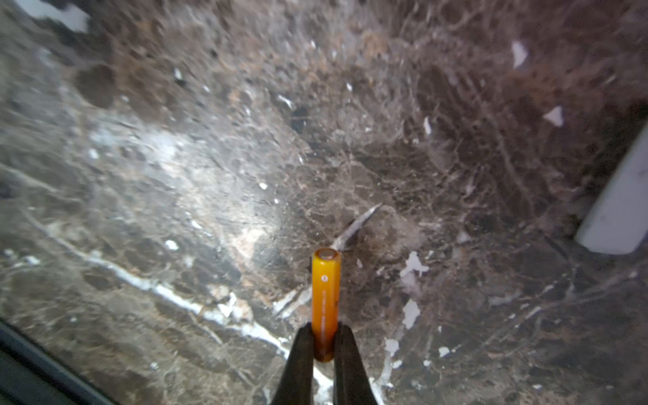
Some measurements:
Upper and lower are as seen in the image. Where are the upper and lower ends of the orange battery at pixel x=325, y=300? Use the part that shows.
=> x=328, y=248 and x=322, y=361
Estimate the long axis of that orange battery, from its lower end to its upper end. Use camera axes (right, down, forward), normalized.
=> x=0.05, y=-0.96, z=-0.28
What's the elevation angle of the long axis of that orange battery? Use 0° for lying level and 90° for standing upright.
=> 3°
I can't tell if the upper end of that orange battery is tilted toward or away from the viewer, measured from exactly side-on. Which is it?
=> Toward
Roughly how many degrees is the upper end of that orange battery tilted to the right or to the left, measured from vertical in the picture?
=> 3° right
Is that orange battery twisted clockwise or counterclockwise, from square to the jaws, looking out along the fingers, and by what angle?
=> 2° CW
